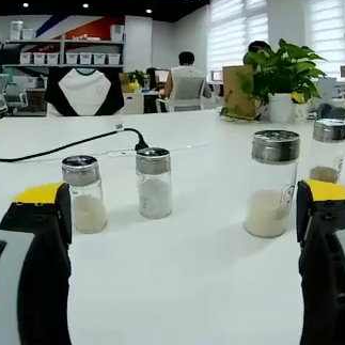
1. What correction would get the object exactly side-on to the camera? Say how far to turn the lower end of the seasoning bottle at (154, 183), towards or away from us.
Turn it 26° towards us
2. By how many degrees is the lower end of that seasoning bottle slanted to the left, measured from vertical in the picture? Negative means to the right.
-2
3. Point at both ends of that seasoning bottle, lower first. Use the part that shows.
(156, 218) and (154, 148)
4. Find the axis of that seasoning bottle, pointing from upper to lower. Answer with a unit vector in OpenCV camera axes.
x=-0.01, y=0.93, z=0.38
